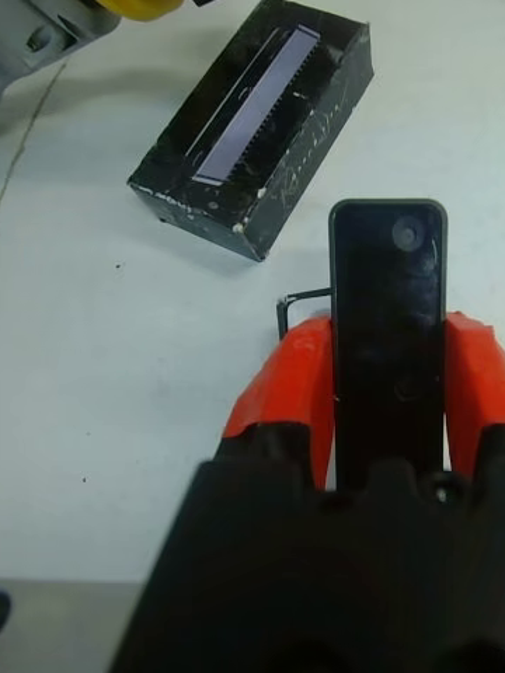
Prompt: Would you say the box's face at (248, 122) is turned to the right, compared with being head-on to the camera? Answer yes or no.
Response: no

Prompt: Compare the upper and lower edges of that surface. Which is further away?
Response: upper

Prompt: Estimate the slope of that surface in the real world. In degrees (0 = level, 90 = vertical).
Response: 1°

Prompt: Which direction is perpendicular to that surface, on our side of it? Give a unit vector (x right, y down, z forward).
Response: [-0.33, -0.33, -0.89]

